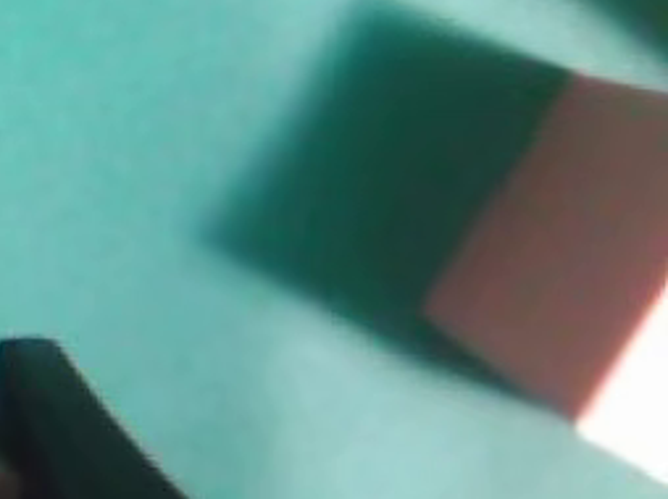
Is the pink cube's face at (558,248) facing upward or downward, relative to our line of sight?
Up
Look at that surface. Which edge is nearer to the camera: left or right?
Right
